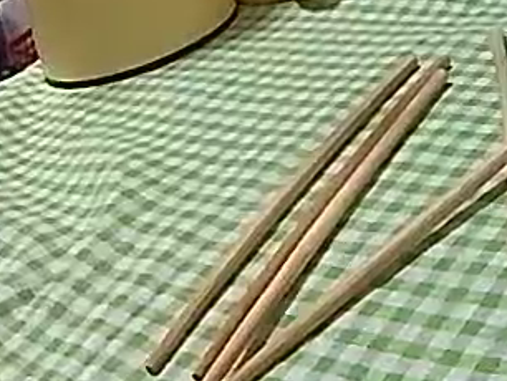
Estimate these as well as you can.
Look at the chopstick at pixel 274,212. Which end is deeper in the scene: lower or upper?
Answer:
The upper end.
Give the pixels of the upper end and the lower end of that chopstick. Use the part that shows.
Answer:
412,59 and 146,371
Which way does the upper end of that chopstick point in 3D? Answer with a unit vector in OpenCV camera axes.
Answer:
(0.51, -0.52, 0.68)
